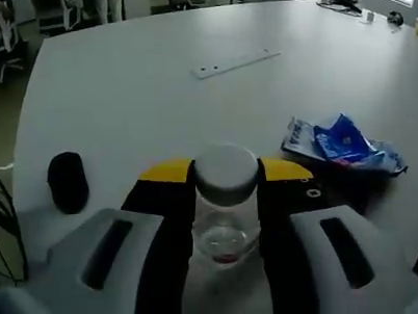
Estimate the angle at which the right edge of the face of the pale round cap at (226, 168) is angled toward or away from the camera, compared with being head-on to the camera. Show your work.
Normal (right, down, forward): [-0.11, -0.48, -0.87]
Result: toward the camera by 3°

